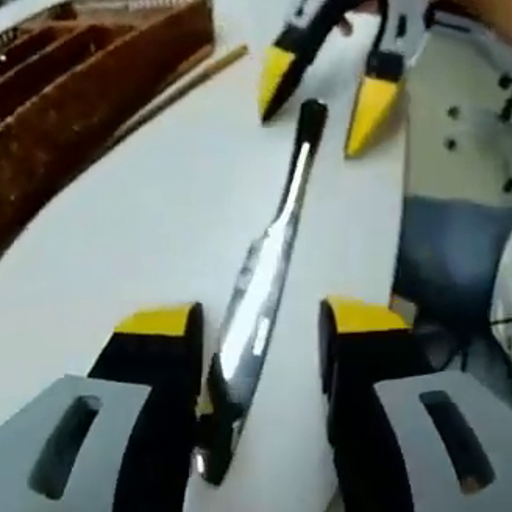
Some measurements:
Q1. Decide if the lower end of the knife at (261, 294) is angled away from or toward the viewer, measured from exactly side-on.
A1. Toward the viewer

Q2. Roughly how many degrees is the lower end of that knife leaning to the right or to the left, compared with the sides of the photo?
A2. To the left by 18°

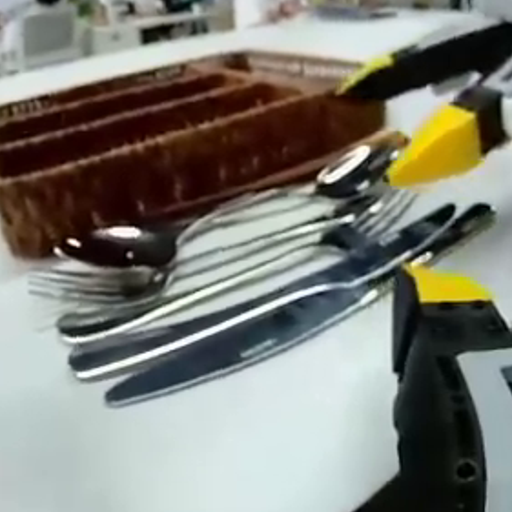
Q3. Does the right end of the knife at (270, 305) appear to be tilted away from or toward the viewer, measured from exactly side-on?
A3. Away from the viewer

